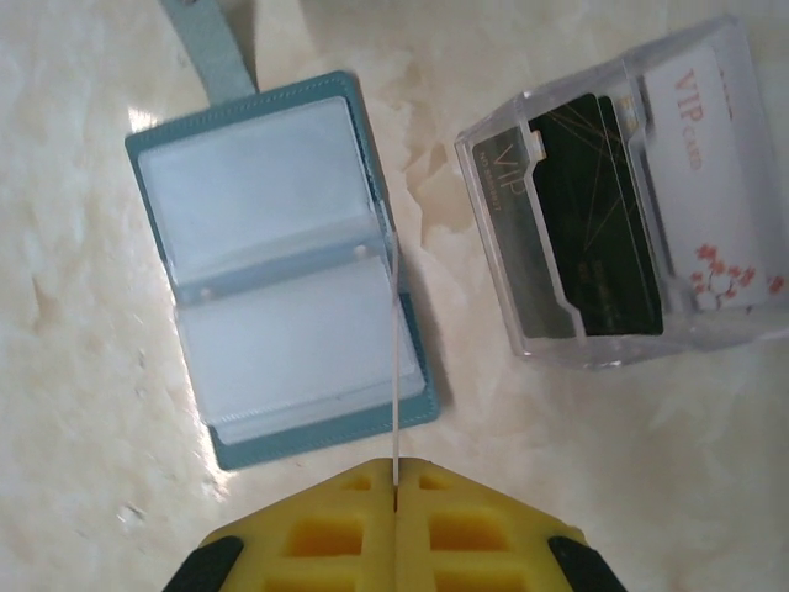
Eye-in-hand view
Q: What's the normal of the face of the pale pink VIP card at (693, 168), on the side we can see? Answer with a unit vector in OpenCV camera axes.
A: x=-0.82, y=0.29, z=-0.50
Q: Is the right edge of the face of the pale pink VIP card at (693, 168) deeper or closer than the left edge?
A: Closer.
